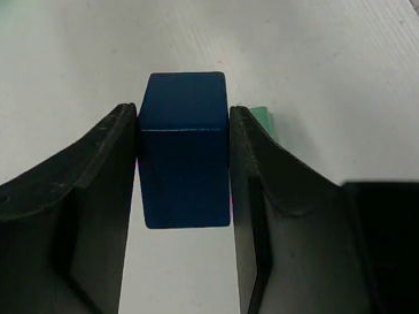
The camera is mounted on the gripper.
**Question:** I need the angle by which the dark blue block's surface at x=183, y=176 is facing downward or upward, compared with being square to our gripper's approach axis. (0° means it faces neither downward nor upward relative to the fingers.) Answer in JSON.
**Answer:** {"direction": "up", "degrees": 21}

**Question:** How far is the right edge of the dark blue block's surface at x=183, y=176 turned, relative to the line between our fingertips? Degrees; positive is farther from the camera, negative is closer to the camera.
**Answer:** -4

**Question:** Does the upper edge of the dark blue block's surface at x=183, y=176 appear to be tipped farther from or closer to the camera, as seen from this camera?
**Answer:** Closer

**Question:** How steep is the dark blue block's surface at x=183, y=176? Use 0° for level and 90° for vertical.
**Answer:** 37°

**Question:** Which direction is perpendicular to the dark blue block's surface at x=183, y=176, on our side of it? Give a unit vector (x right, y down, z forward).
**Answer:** [-0.04, 0.62, -0.78]

